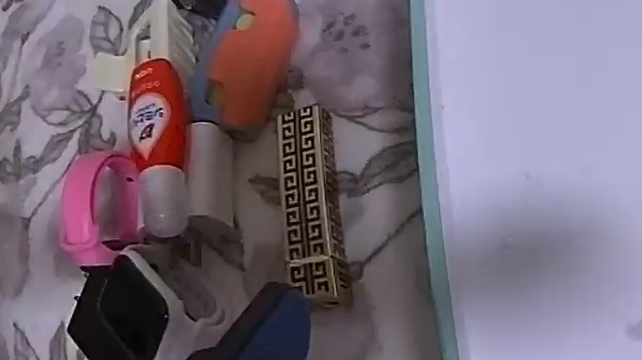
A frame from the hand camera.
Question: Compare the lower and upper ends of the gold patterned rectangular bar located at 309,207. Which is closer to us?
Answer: Lower.

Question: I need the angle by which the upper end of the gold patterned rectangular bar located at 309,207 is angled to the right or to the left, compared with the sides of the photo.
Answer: Left by 5°.

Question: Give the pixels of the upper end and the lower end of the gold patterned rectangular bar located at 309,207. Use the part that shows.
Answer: 303,105 and 321,308

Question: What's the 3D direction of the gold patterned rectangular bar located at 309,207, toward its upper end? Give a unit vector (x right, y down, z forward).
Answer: [-0.07, -0.92, 0.38]

